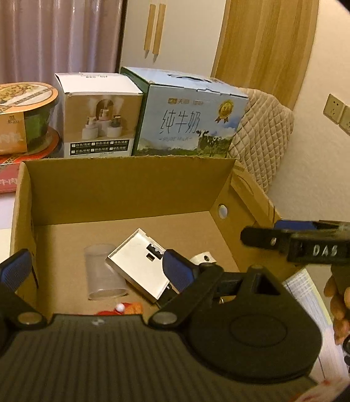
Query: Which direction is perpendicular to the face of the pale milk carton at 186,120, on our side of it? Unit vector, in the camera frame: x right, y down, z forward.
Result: [0.49, 0.69, -0.53]
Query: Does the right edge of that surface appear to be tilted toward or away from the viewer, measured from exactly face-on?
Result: away
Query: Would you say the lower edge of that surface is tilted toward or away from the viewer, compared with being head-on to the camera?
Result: away
